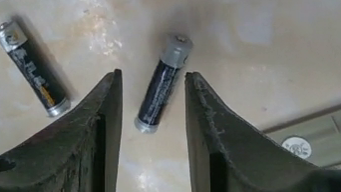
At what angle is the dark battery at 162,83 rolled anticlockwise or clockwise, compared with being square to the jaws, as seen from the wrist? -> Clockwise by 21°.
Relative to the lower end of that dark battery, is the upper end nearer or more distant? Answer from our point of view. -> Nearer.
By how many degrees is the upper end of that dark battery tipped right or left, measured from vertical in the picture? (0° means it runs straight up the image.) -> Right by 21°.
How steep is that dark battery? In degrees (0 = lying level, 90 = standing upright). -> 7°.
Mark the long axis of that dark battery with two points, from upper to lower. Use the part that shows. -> 181,35 and 143,132
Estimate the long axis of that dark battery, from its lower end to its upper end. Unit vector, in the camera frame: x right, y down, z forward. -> x=0.34, y=-0.82, z=-0.46
